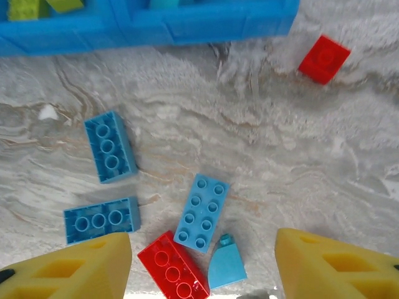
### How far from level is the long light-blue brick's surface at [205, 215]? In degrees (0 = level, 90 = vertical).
2°

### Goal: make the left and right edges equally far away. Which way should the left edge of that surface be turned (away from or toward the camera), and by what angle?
turn it 6° toward the camera

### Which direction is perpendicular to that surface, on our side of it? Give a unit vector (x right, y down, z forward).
x=-0.12, y=-0.17, z=-0.98

